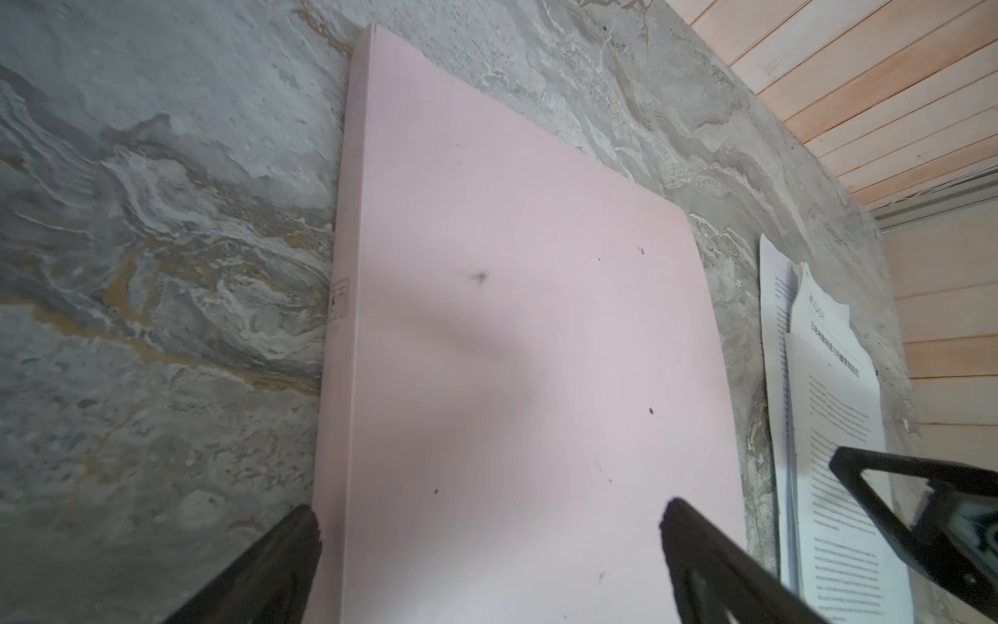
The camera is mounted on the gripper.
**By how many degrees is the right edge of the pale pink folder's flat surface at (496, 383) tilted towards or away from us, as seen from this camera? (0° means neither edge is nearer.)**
34° away.

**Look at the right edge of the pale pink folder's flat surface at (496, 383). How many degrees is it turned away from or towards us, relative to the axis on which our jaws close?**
32° away.

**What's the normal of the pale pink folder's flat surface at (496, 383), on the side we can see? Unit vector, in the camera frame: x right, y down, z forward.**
[0.56, -0.23, -0.80]

